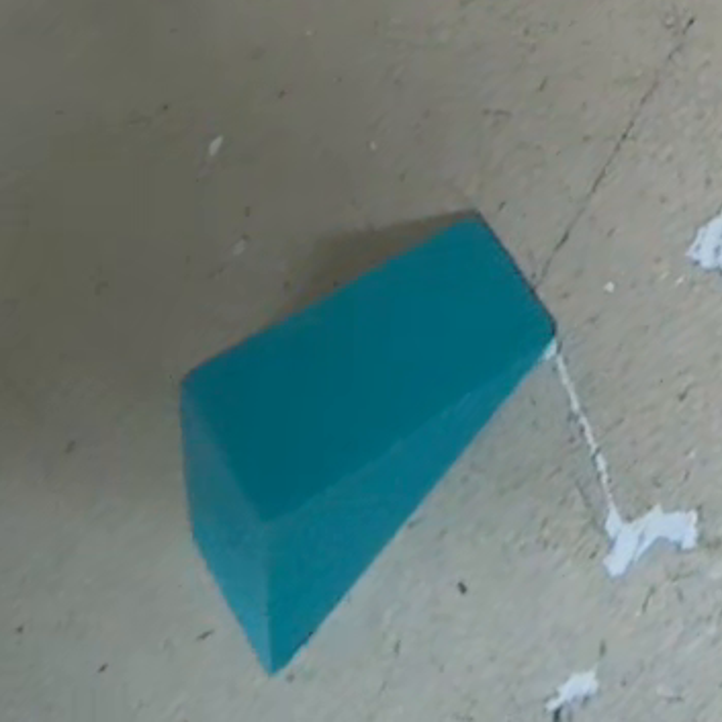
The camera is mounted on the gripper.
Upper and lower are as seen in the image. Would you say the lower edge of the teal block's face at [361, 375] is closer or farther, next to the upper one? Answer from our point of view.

closer

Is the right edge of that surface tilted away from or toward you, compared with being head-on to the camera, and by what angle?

toward by 7°

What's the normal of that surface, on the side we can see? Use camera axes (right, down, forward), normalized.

x=-0.10, y=-0.54, z=-0.84

